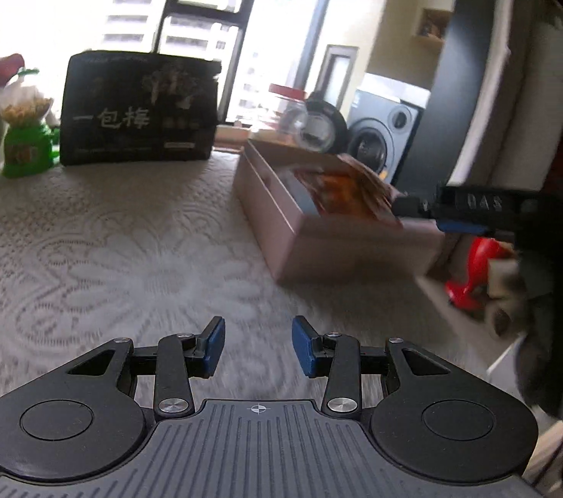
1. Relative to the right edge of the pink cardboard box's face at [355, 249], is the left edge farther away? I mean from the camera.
no
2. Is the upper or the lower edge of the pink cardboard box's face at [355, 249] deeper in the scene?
the lower edge
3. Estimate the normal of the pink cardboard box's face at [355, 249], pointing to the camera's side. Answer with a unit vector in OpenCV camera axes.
[0.32, 0.57, -0.76]
